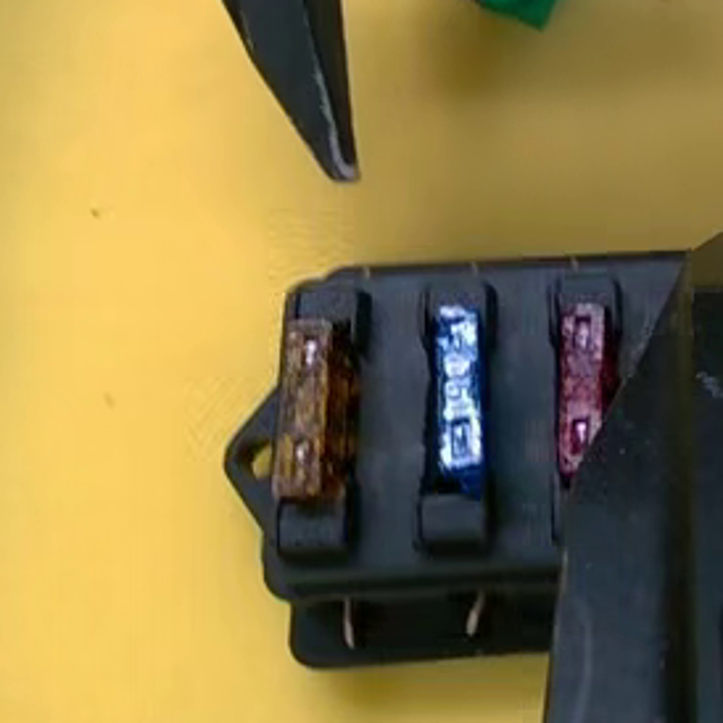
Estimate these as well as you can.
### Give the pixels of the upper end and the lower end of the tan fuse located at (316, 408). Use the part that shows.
(324, 320) and (308, 499)

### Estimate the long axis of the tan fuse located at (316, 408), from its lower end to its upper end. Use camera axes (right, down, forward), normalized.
(0.04, -0.96, 0.27)

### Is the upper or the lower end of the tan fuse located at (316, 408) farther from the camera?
The upper end

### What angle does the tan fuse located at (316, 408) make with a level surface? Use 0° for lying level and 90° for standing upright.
0 degrees

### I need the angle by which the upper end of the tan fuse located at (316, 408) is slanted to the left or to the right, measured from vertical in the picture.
5 degrees to the right

